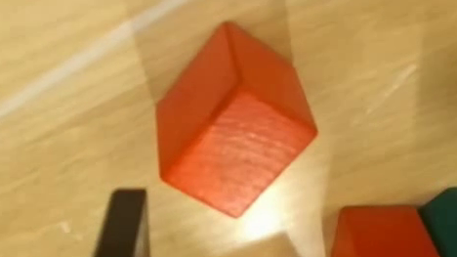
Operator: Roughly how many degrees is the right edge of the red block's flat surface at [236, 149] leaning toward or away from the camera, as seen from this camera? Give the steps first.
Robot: Normal (right, down, forward): [0.10, 0.59, -0.80]
Result: 8 deg away
